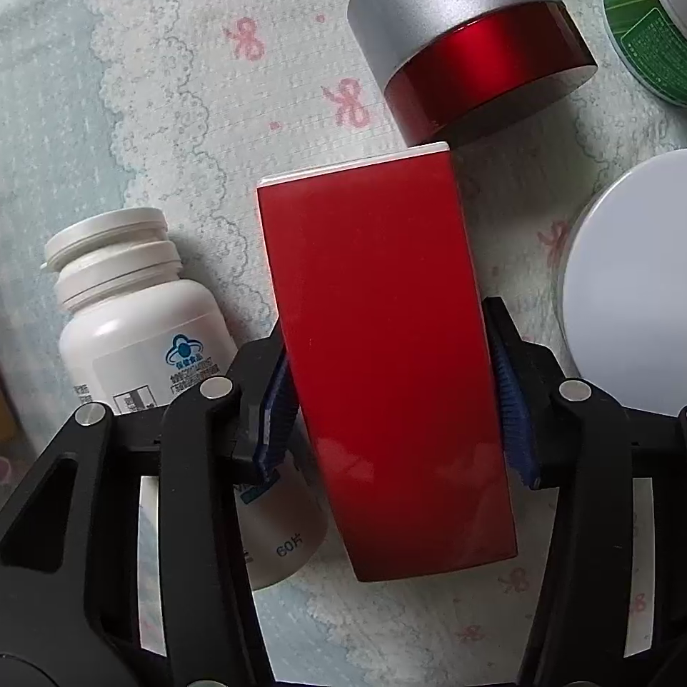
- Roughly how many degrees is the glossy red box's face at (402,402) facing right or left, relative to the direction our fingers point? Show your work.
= Normal (right, down, forward): x=-0.11, y=0.23, z=-0.97
Fingers: x=0.10, y=-0.57, z=0.82
Result: 0 deg
